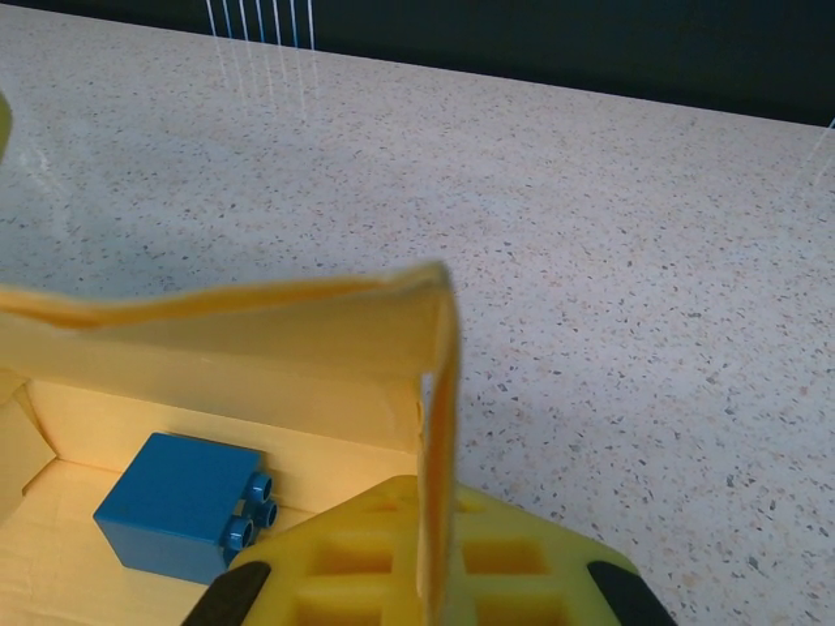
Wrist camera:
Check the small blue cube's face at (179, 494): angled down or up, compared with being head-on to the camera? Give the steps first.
Normal (right, down, forward): x=0.09, y=-0.74, z=-0.66
Result: Up

